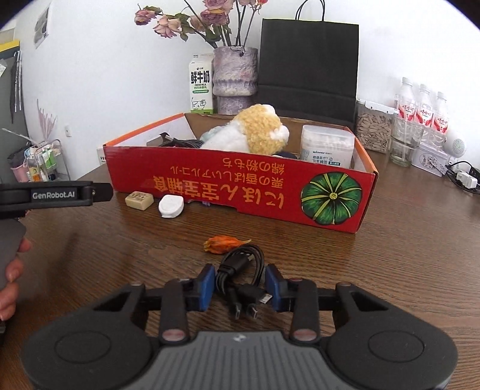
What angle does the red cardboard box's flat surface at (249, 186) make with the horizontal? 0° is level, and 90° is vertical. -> 87 degrees
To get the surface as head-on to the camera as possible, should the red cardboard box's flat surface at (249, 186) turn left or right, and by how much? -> Turn it 18 degrees right
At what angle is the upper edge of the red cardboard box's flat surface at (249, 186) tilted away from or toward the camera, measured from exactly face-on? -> 30 degrees toward the camera
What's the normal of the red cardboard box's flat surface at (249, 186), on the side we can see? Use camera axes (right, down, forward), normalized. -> [-0.30, 0.51, -0.80]
